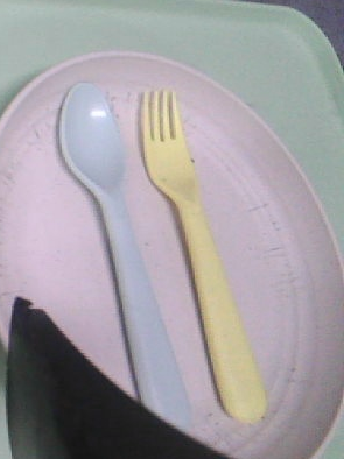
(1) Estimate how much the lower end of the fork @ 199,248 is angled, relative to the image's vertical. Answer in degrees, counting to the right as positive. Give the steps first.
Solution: Ends: lower 253,421; upper 151,91
Result: 17
